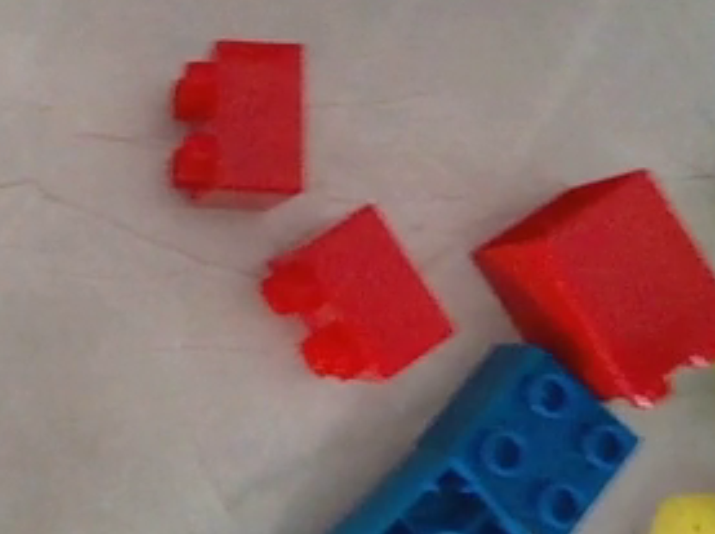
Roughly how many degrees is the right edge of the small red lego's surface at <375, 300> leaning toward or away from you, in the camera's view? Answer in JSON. {"direction": "away", "degrees": 18}
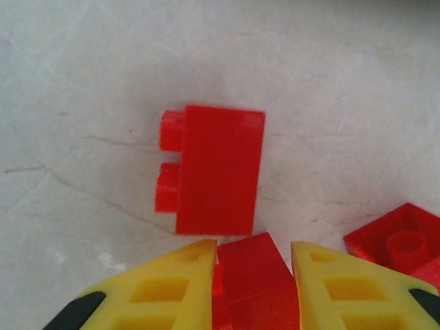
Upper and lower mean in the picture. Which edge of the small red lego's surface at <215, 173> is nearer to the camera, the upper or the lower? the upper edge
